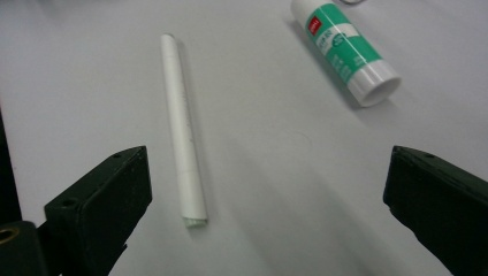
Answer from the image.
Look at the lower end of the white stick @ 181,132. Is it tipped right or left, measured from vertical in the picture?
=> right
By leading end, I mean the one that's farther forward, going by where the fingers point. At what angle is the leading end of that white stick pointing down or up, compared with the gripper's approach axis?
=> 42° up
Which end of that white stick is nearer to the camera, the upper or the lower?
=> the lower end
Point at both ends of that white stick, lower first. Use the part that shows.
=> 196,226 and 167,34
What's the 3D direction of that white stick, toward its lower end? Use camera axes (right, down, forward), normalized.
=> [0.24, 0.84, -0.48]
